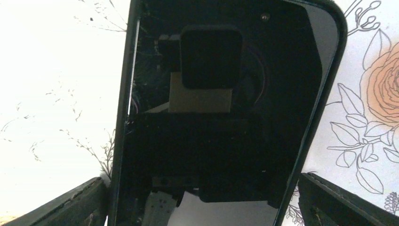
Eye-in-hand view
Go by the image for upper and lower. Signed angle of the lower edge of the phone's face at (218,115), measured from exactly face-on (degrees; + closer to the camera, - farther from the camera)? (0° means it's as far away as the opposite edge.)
-15
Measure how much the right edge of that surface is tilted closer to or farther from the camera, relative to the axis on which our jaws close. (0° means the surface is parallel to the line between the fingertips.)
farther by 4 degrees
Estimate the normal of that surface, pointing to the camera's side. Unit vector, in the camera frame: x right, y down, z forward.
[0.04, 0.24, -0.97]
